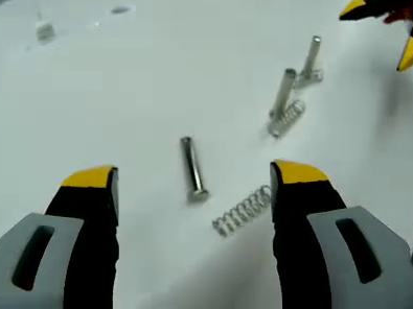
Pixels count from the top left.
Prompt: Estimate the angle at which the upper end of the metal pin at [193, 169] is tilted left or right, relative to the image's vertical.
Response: 11° left

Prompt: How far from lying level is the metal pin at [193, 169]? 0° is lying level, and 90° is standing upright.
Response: 1°

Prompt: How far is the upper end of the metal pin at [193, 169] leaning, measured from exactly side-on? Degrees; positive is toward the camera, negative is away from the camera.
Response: -26

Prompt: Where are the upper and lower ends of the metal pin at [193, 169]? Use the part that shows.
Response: [187, 136] and [199, 201]

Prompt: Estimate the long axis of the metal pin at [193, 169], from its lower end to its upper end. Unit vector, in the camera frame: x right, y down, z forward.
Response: (-0.20, -0.86, 0.47)

